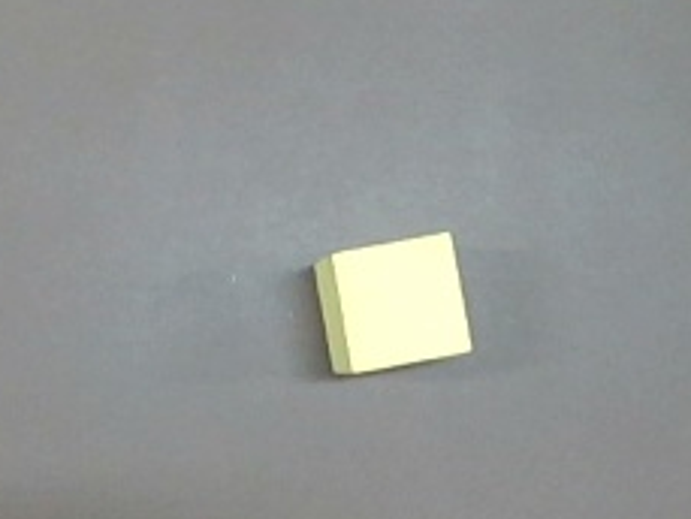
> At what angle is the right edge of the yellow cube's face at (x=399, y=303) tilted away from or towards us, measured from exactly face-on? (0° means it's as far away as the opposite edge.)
away from us by 10°
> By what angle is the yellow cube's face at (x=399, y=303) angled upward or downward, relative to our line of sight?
upward by 3°
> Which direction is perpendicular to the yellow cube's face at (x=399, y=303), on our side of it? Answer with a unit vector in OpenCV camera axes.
x=0.12, y=-0.08, z=-0.99
